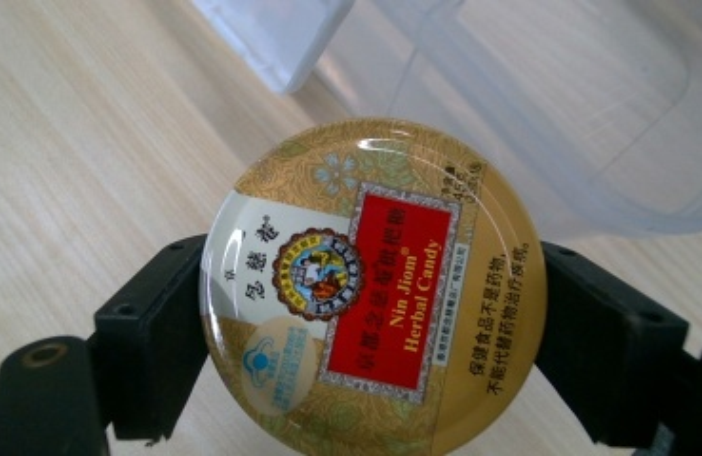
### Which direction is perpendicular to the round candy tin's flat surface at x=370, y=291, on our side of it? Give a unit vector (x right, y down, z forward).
[0.06, -0.08, -1.00]

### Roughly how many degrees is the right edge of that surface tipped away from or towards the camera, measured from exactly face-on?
6° away from the camera

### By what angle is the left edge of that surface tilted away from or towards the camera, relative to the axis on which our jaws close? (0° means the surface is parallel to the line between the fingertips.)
1° away from the camera

